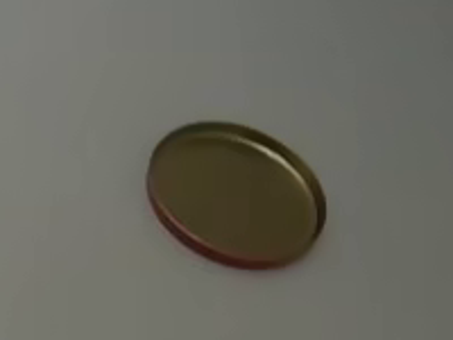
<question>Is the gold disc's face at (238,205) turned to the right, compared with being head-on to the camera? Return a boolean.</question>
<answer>true</answer>
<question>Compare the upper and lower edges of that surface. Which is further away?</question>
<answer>upper</answer>
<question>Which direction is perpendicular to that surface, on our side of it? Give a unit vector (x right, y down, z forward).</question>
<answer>(0.46, -0.63, -0.62)</answer>
